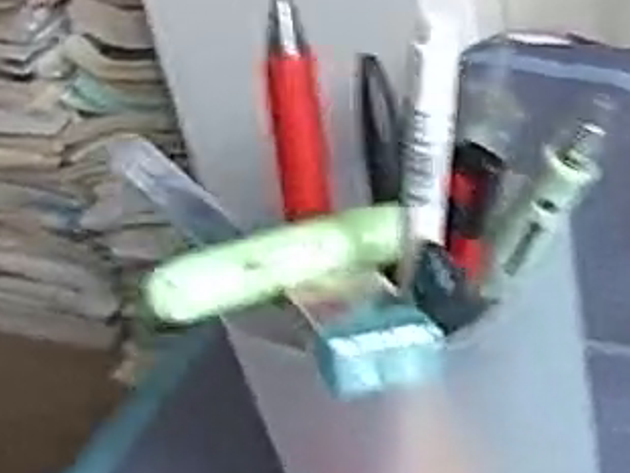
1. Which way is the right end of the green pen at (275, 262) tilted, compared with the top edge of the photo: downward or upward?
Upward.
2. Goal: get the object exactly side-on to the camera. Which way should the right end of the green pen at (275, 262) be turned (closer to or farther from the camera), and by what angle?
Turn it 8° closer to the camera.
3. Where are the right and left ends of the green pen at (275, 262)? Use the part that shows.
(408, 226) and (144, 301)
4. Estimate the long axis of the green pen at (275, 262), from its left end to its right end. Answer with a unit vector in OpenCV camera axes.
[0.95, -0.25, 0.17]
